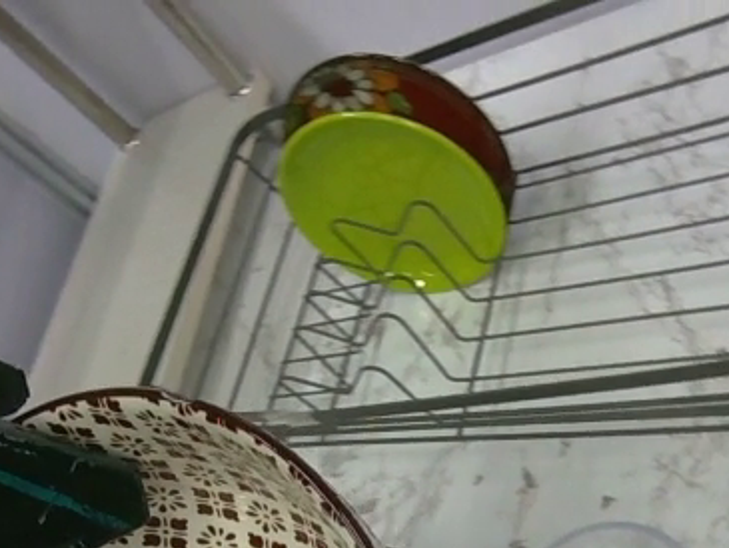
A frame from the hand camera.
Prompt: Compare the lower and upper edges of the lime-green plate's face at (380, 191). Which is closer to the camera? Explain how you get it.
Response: Normal (right, down, forward): (-0.35, 0.69, -0.64)
Result: upper

